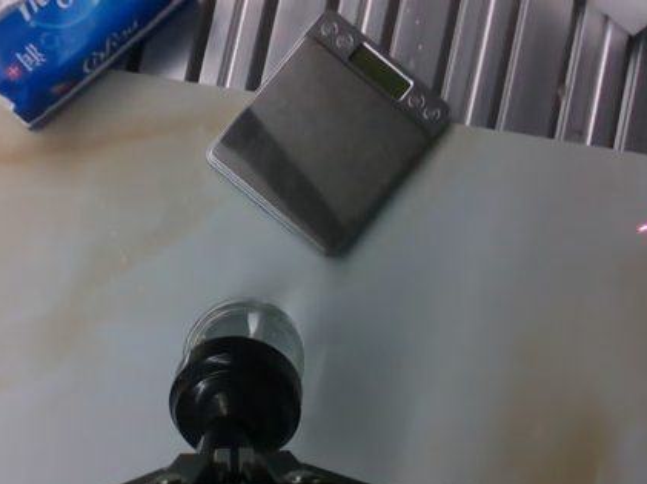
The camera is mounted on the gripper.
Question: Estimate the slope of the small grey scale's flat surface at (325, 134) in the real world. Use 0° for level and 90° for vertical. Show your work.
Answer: Normal (right, down, forward): (0.13, -0.11, -0.98)
Up: (0.12, -0.10, -0.99)
Result: 1°.

